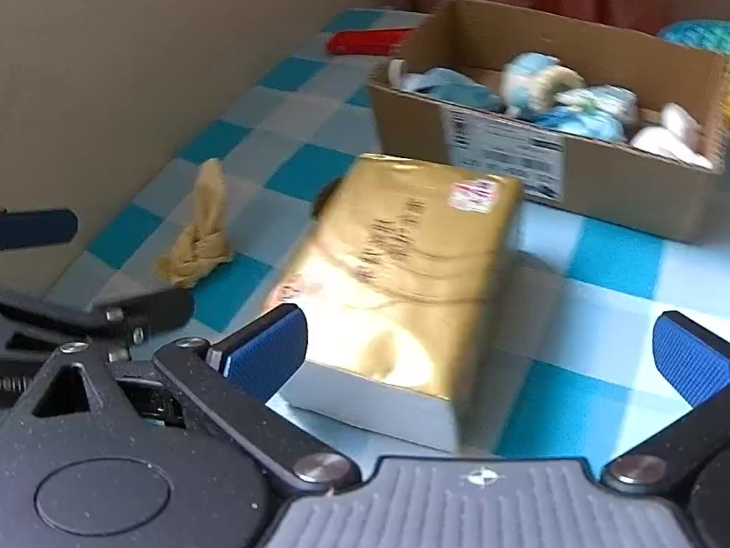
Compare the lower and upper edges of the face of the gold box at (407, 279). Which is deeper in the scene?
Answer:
Upper.
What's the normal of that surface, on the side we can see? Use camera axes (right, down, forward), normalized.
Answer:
x=-0.16, y=-0.61, z=-0.77
